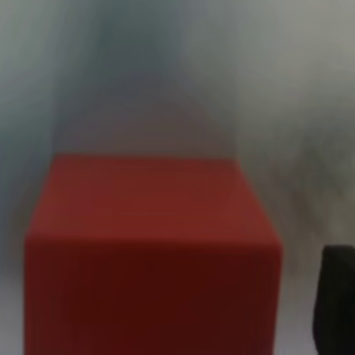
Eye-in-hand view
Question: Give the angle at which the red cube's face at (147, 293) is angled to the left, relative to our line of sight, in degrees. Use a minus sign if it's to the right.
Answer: -2

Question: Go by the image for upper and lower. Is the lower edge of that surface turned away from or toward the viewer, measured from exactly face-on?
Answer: Away

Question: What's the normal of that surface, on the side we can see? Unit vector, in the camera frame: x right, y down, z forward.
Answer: [0.08, 0.28, -0.96]

